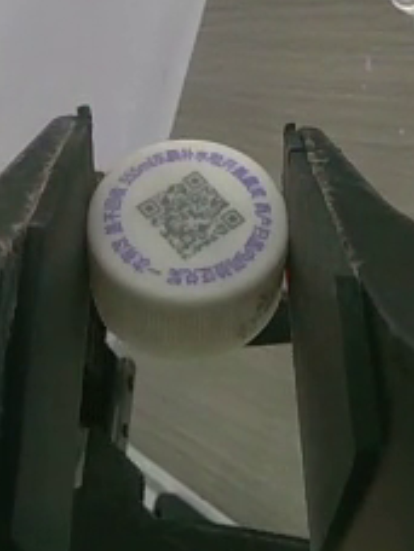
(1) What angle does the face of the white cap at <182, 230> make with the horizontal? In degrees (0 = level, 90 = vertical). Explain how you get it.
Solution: Normal (right, down, forward): (0.04, -0.57, -0.82)
Up: (-0.80, -0.17, -0.58)
Result: 57 deg.
